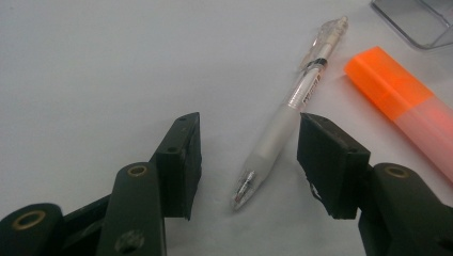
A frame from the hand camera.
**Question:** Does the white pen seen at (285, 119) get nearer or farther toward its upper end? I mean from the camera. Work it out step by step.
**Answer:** Ends: upper (341, 15); lower (235, 210)
Axis, lower to upper (right, down, forward): (0.50, -0.74, 0.45)
Result: farther

